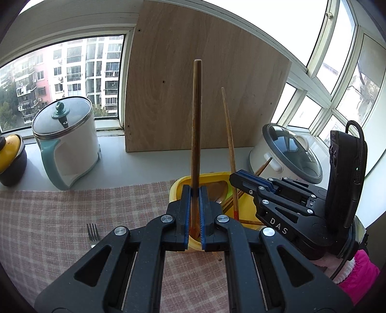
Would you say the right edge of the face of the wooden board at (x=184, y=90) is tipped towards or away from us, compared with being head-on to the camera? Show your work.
Normal (right, down, forward): (0.37, 0.61, -0.70)
Result: away from us
